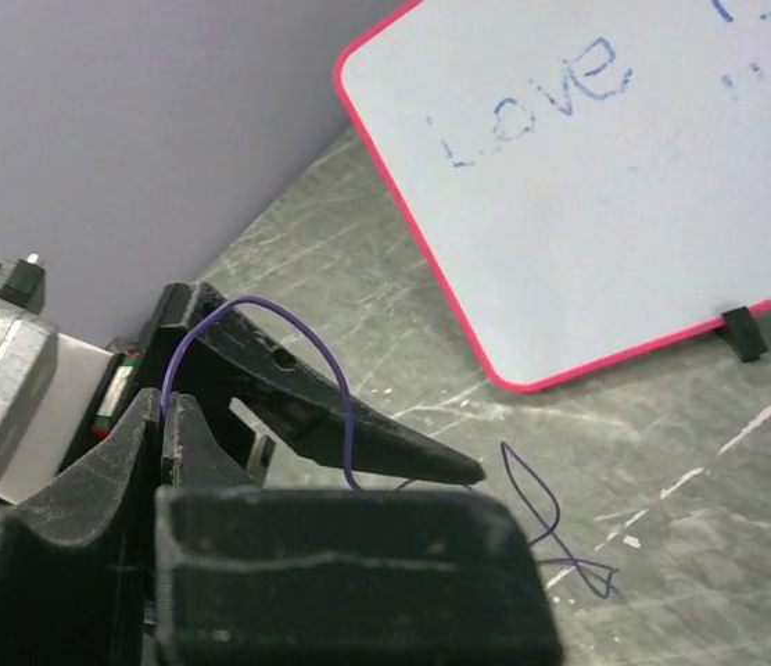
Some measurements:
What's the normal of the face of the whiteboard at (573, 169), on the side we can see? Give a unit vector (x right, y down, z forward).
x=-0.20, y=0.20, z=-0.96
